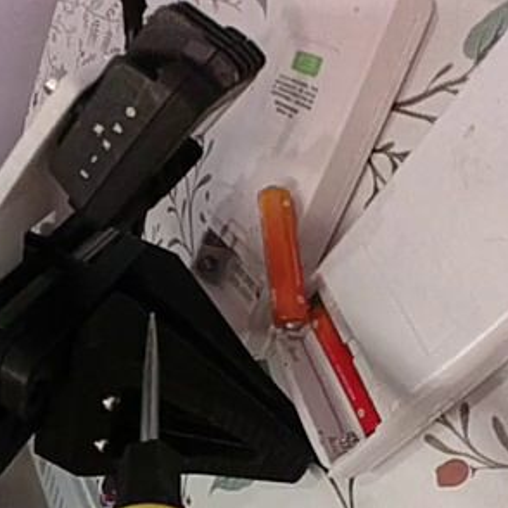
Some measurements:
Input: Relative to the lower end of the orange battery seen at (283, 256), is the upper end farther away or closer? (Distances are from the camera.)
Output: farther away
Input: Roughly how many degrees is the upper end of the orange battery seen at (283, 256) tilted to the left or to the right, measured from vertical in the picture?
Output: to the left by 8 deg
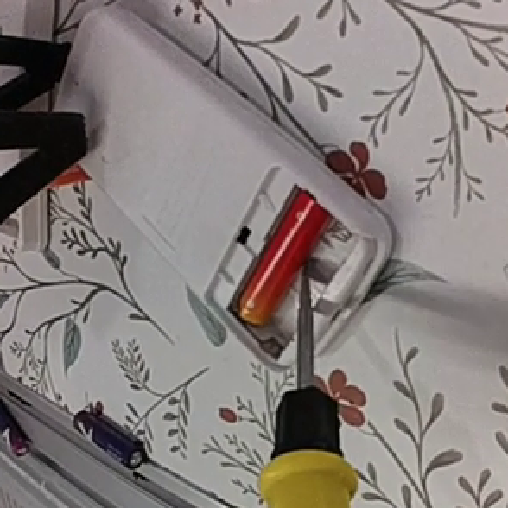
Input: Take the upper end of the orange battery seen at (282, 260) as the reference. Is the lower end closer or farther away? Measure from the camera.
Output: farther away
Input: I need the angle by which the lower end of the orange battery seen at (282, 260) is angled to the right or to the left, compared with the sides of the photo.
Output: to the left by 29 deg
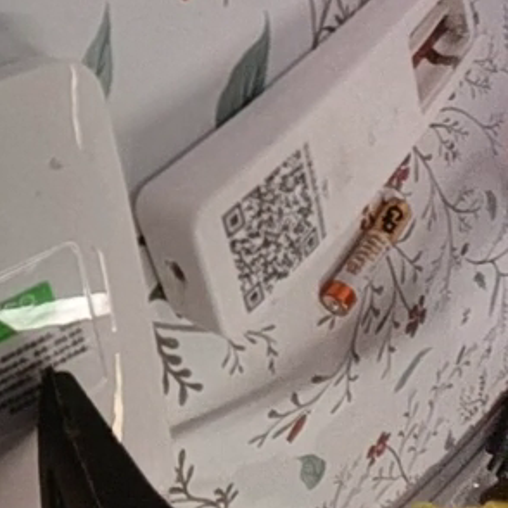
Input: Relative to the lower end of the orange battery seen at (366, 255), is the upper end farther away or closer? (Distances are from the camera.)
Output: farther away
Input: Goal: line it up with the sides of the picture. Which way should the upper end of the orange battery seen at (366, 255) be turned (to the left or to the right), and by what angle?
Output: turn it to the left by 36 deg
